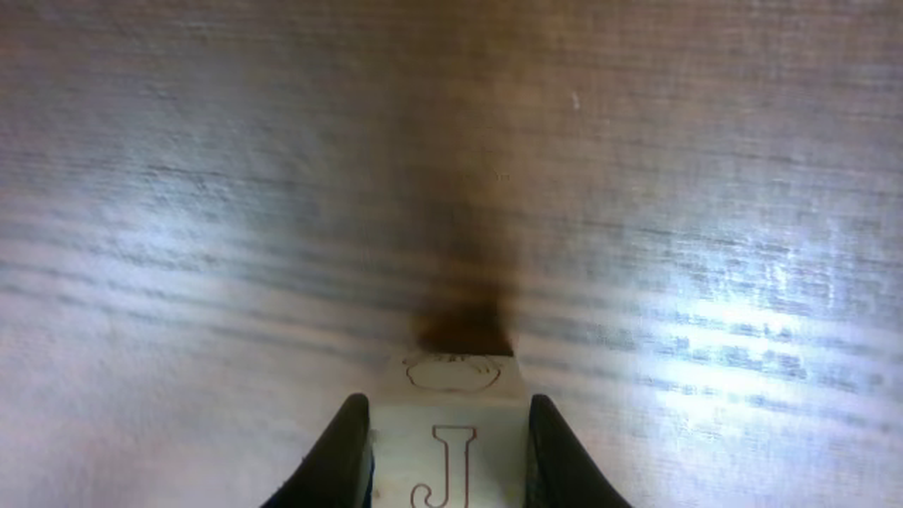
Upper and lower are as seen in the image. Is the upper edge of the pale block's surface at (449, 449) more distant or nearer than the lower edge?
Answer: nearer
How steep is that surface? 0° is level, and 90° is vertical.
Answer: 25 deg
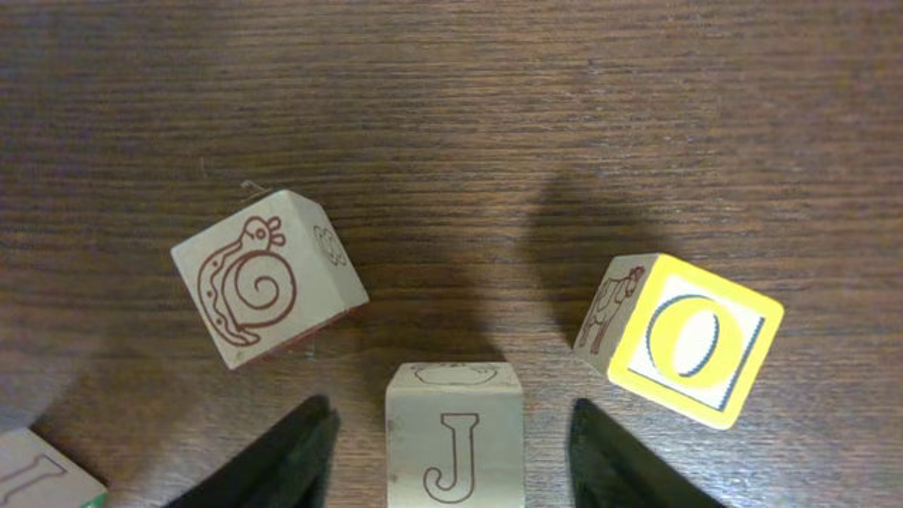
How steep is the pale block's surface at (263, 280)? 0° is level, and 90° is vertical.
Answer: 1 deg
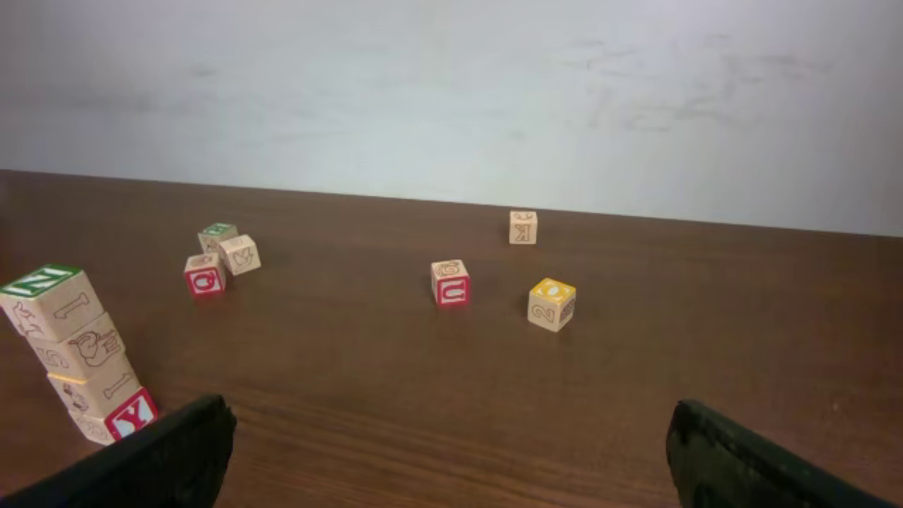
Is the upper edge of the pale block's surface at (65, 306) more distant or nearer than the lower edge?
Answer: nearer
